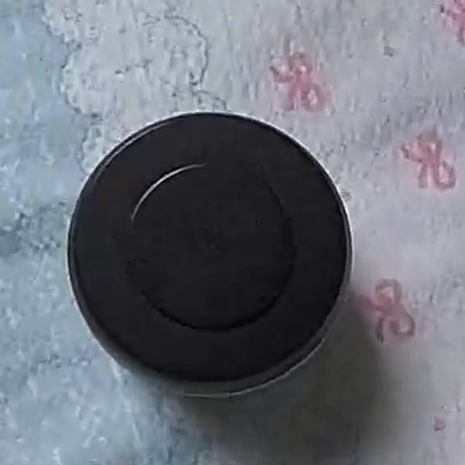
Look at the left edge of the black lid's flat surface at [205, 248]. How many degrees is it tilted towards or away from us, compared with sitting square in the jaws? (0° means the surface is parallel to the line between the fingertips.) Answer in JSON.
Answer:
{"direction": "towards", "degrees": 5}
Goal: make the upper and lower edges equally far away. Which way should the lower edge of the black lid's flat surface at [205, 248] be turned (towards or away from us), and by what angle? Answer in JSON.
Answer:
{"turn": "away", "degrees": 4}
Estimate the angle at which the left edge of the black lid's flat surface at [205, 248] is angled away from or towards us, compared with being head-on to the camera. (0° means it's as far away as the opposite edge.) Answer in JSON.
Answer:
{"direction": "towards", "degrees": 3}
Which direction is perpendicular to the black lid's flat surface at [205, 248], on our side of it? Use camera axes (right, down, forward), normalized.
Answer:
x=0.09, y=-0.09, z=-0.99
